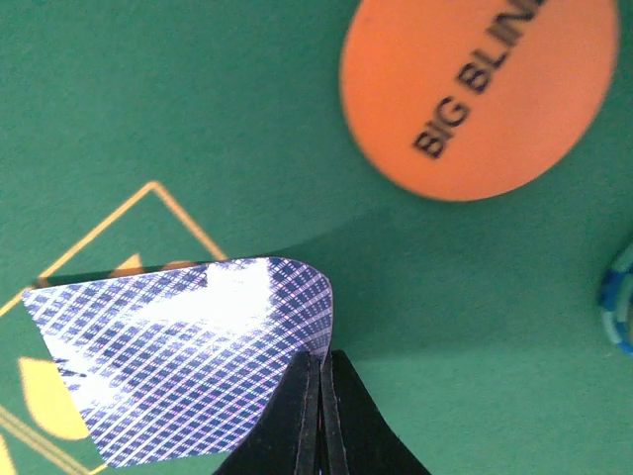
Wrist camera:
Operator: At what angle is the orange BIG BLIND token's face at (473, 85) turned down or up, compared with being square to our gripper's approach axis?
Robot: 3 deg up
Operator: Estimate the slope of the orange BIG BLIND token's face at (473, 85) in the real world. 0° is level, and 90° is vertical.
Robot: 0 deg
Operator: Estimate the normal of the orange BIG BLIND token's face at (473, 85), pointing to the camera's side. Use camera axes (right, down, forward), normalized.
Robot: (-0.04, 0.39, -0.92)
